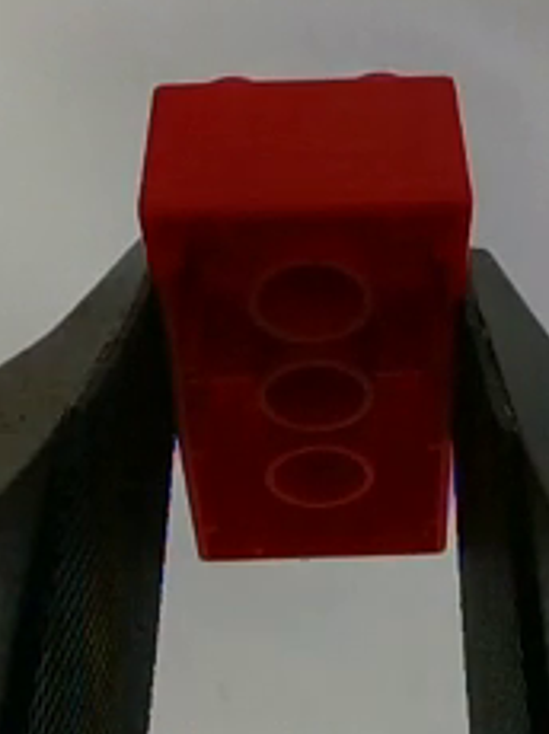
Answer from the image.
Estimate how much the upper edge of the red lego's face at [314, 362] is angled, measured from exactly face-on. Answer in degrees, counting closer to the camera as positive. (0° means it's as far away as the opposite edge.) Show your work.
Normal (right, down, forward): (0.02, 0.77, -0.63)
Result: 51
